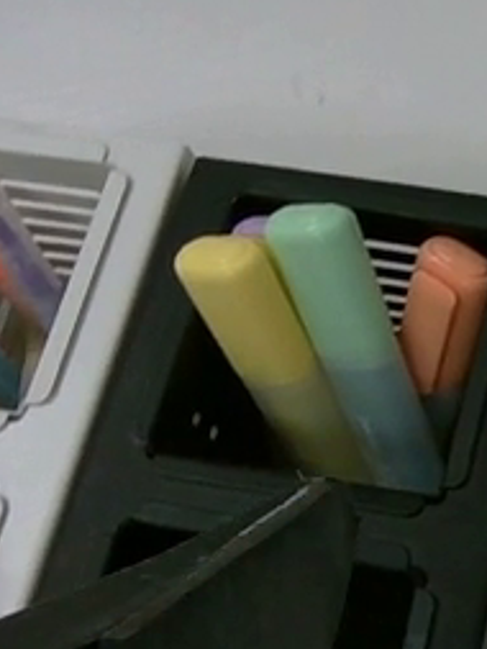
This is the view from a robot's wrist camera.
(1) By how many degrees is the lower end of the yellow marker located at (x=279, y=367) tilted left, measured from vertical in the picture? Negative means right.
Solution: -30
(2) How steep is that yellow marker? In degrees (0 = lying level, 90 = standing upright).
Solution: 64°.
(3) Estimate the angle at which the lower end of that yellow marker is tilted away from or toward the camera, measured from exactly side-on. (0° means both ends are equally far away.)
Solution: Away from the camera by 38°.
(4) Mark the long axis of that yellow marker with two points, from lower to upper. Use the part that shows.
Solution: (x=350, y=492) and (x=205, y=236)
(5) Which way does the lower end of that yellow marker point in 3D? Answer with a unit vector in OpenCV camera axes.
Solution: [0.39, 0.73, 0.56]
